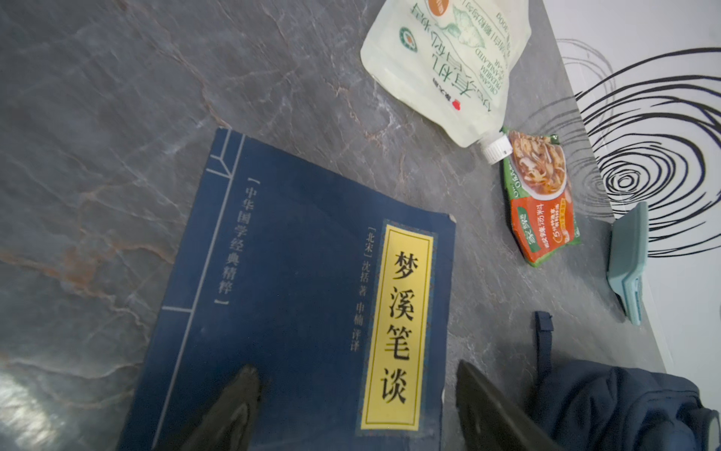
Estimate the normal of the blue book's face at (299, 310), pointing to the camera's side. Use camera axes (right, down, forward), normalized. x=0.48, y=-0.15, z=-0.87
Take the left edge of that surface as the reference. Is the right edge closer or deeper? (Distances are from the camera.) Deeper
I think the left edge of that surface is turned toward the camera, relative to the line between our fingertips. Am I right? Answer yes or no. Yes
